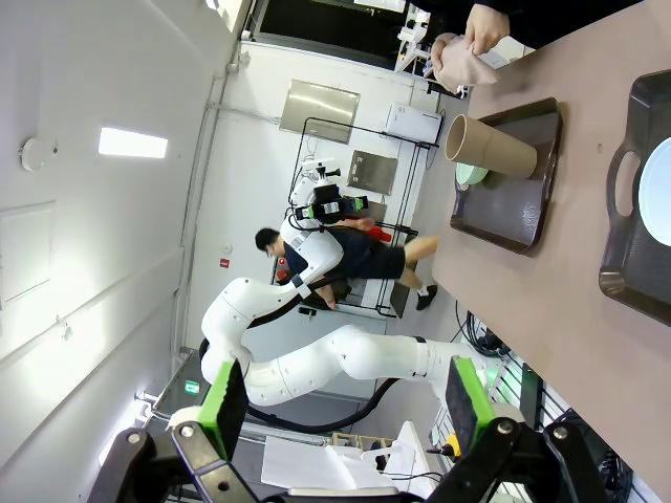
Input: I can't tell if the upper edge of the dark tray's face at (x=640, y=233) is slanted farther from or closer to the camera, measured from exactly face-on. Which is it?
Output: farther
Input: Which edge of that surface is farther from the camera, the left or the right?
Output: left
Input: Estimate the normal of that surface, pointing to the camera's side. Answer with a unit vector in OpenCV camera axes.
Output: x=-0.98, y=-0.20, z=-0.08
